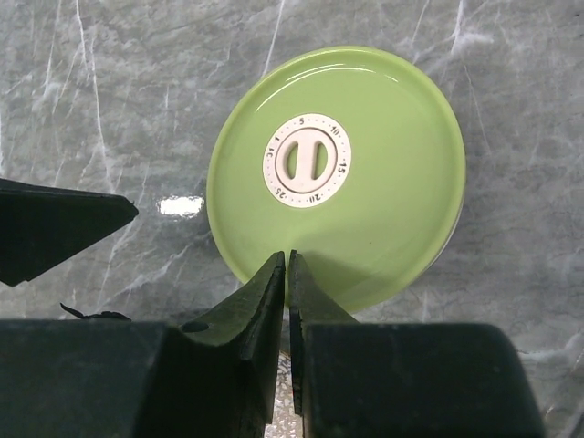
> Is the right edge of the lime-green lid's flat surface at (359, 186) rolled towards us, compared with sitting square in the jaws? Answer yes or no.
Yes.
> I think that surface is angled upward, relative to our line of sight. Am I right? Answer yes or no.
Yes.
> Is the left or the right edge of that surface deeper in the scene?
The left edge.
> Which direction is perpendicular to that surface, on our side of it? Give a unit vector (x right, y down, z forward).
x=-0.34, y=-0.14, z=-0.93
